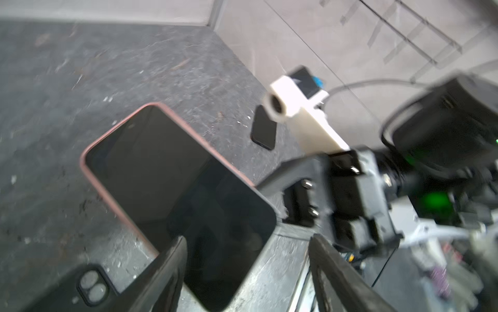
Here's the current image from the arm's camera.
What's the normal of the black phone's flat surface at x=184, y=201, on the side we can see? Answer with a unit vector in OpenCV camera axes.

x=0.01, y=-0.34, z=-0.94

